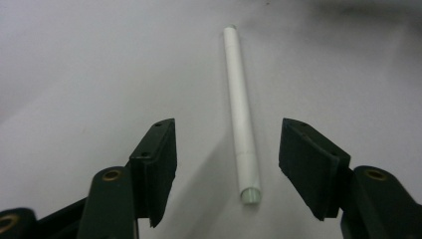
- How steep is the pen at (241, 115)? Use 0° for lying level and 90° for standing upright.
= 2 degrees
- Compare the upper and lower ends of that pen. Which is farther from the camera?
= The upper end
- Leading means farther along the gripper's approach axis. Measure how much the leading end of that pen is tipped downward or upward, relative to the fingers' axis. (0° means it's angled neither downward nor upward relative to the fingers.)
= 46 degrees upward
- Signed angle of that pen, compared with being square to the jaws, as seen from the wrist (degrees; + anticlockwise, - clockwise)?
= 4
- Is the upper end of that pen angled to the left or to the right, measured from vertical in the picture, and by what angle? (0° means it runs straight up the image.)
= 7 degrees to the left
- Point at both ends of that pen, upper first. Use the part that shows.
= (229, 26) and (252, 205)
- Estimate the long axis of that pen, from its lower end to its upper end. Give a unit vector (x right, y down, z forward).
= x=-0.05, y=-0.89, z=0.44
